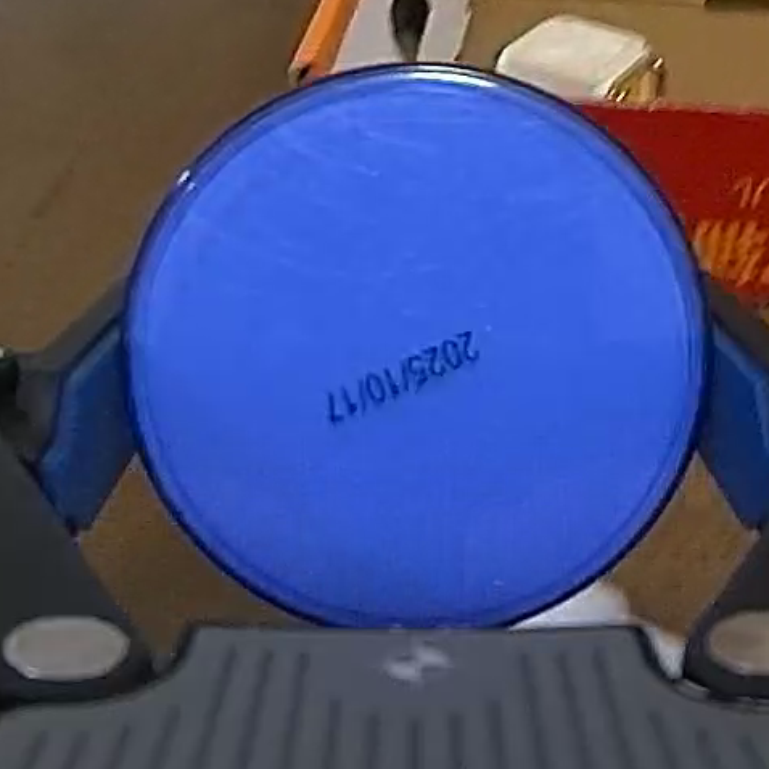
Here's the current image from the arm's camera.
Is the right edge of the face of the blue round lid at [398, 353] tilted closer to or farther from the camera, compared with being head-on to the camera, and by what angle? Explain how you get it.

Normal (right, down, forward): [-0.04, 0.18, -0.98]
Result: Closer by 2 degrees.

